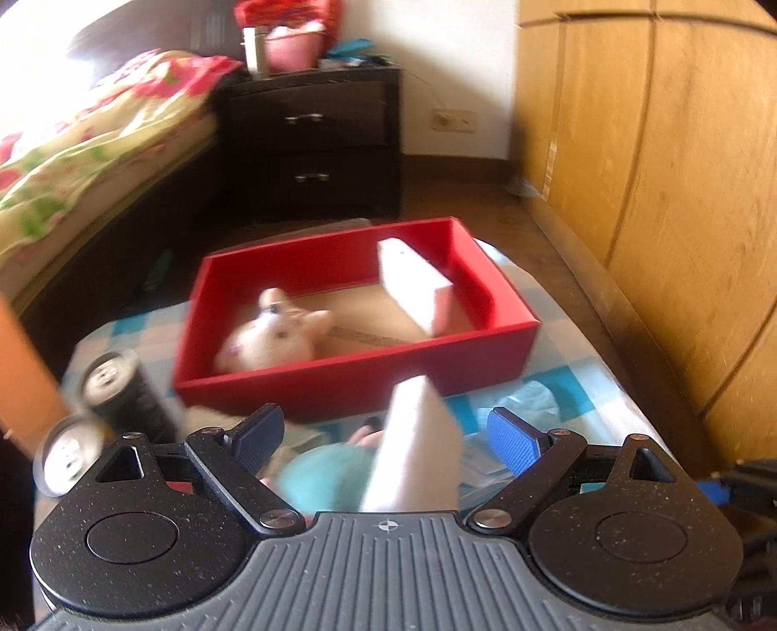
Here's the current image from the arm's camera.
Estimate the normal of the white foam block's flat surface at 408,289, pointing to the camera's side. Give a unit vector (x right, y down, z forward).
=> x=-0.86, y=0.30, z=-0.40
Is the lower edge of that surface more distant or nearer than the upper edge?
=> More distant.
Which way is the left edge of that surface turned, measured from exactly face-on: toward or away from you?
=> Away from me.
